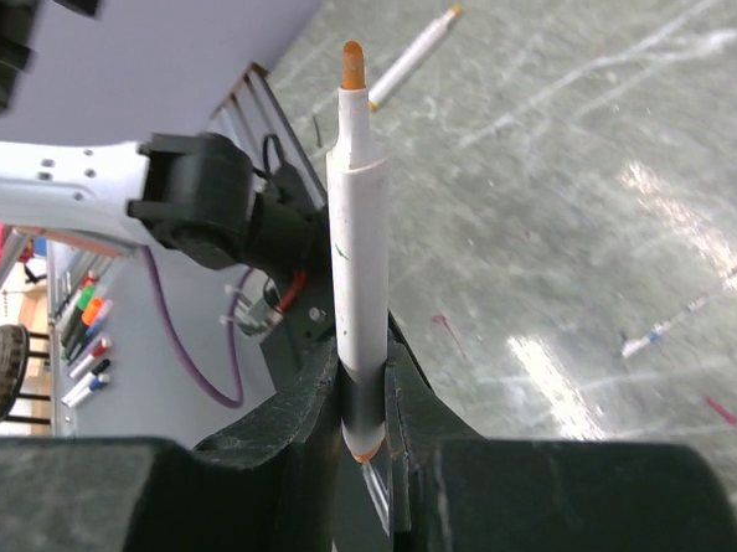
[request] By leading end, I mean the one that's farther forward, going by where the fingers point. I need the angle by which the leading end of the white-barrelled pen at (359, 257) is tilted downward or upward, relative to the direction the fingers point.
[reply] up by 74 degrees
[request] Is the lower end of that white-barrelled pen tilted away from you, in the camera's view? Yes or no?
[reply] yes
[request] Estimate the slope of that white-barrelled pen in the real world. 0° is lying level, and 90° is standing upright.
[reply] 39 degrees
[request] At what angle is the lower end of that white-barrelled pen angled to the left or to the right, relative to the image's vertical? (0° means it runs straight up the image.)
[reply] right by 1 degree
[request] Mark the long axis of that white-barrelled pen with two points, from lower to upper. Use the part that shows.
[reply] (364, 460) and (354, 41)
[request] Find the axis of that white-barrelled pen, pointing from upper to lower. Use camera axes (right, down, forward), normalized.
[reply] [0.01, 0.85, 0.53]
